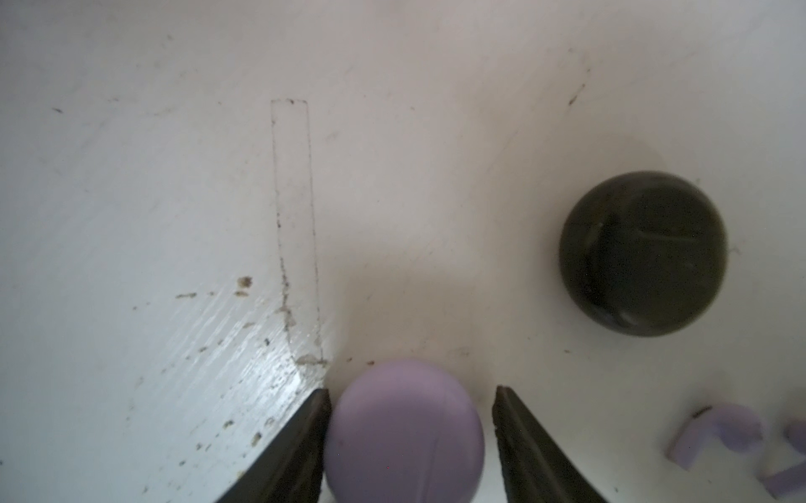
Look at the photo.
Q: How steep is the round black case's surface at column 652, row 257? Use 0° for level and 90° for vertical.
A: 1 deg
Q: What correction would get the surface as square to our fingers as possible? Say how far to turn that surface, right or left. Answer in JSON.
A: {"turn": "left", "degrees": 3}
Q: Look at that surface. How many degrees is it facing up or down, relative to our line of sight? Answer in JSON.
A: {"direction": "down", "degrees": 6}
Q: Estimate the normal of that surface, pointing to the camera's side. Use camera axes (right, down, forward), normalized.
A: x=0.02, y=0.07, z=-1.00
